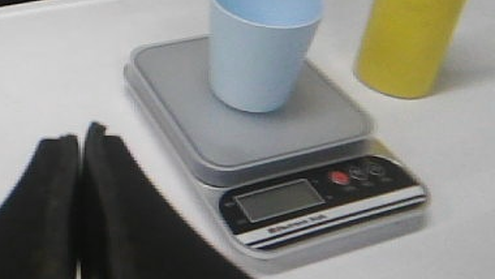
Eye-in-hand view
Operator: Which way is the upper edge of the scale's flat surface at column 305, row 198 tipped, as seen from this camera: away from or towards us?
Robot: away from us
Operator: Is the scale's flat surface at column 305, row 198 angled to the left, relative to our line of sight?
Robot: no
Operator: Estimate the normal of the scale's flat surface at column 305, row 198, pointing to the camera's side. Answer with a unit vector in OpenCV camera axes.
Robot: (0.24, -0.66, -0.71)
